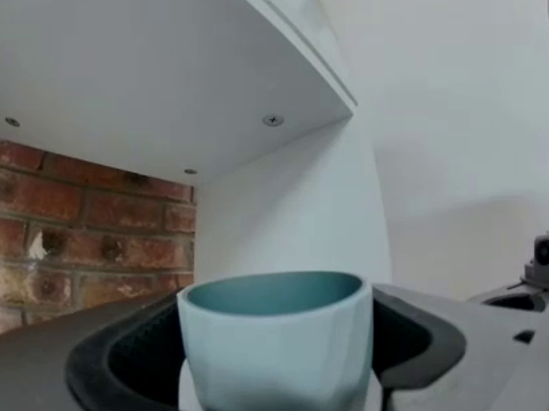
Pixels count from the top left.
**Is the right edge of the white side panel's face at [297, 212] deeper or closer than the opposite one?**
closer

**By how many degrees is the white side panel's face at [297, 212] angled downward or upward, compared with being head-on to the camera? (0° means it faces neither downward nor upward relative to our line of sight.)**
5 degrees up

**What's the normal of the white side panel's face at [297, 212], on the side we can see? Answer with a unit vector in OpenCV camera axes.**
(-0.66, -0.10, -0.74)

